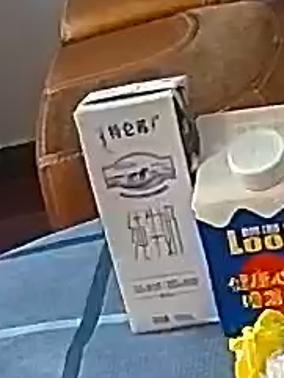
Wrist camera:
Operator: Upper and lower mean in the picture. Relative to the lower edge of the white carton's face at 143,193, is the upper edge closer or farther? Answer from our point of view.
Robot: closer
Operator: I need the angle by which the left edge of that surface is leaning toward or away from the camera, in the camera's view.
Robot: 15° away
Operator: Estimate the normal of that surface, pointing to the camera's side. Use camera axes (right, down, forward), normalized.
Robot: [-0.24, 0.35, -0.91]
